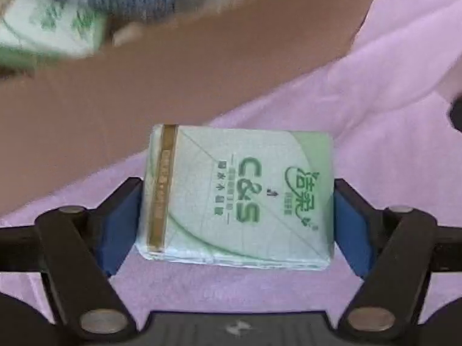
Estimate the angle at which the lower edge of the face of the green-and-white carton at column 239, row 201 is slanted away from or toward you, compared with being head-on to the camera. 18 deg toward
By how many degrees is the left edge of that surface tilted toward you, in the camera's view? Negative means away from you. 1
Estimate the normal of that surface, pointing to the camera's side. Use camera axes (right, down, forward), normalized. [0.01, -0.36, -0.93]
